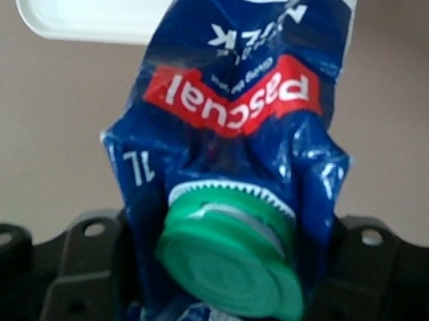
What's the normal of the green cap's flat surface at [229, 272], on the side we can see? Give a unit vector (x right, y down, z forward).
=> x=-0.34, y=0.73, z=-0.59
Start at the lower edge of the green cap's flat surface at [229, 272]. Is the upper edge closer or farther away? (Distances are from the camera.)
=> closer
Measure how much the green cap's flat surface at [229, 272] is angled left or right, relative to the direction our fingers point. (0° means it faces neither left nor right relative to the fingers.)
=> 18 deg left
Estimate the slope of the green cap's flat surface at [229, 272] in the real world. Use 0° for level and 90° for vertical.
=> 15 deg
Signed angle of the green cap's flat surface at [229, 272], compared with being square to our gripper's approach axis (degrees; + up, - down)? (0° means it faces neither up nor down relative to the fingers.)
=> -26
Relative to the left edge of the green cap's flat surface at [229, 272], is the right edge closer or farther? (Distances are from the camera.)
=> closer
